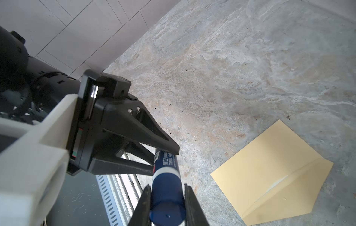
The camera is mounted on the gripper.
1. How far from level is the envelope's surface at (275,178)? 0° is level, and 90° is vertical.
1°
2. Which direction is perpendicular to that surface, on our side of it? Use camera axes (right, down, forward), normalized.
(-0.24, -0.33, -0.91)
